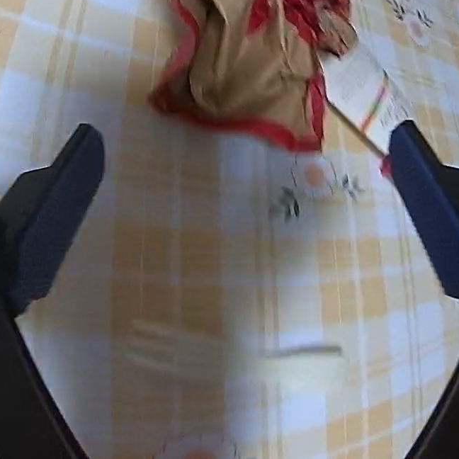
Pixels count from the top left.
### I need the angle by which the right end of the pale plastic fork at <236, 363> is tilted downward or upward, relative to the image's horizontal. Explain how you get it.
Ends: right <348, 367>; left <126, 344>
Result: Down by 6°

